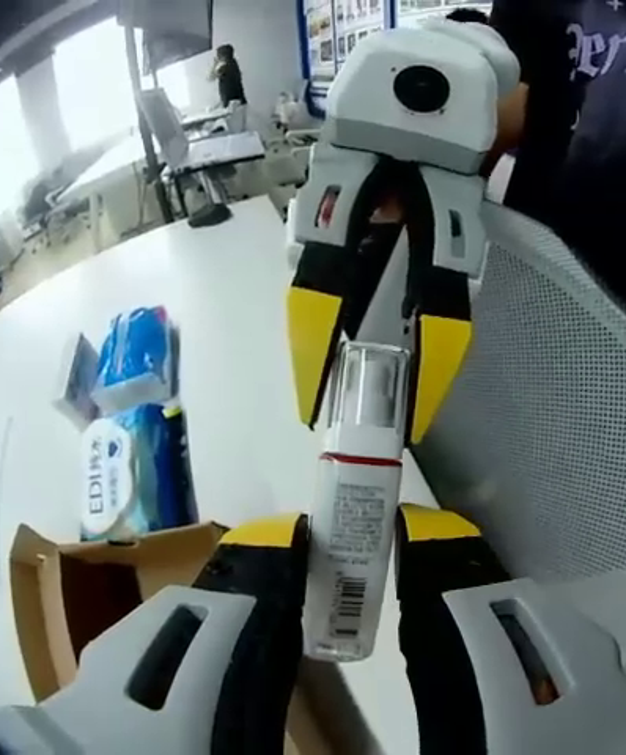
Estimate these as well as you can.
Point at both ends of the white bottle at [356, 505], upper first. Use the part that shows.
[372, 344] and [334, 661]

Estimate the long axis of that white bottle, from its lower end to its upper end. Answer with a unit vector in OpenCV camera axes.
x=0.14, y=-0.96, z=0.26

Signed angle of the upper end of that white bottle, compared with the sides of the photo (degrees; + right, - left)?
7

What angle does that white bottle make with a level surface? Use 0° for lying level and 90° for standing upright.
21 deg

